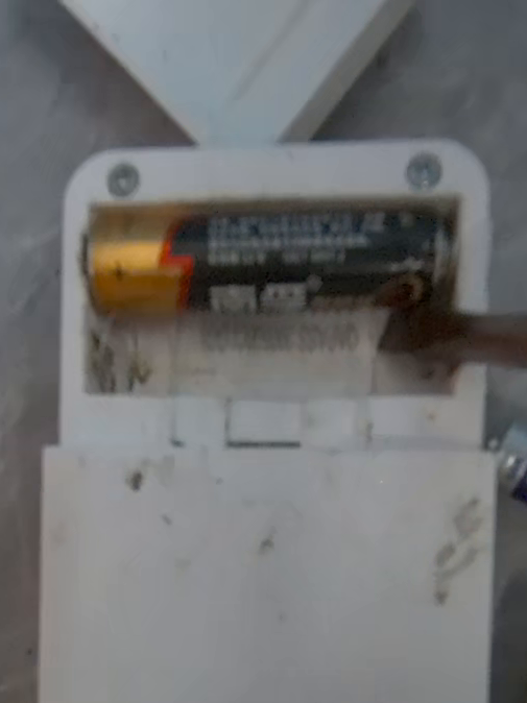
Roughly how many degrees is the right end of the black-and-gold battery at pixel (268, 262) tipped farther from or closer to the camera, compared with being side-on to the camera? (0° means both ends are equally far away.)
closer by 6 degrees
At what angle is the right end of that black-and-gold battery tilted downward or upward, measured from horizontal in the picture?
up by 1 degree
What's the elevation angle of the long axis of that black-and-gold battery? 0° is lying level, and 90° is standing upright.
8 degrees
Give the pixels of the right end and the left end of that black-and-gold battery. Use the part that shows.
(453, 259) and (86, 264)
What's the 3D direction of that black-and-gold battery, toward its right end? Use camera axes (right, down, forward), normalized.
x=0.99, y=0.00, z=-0.10
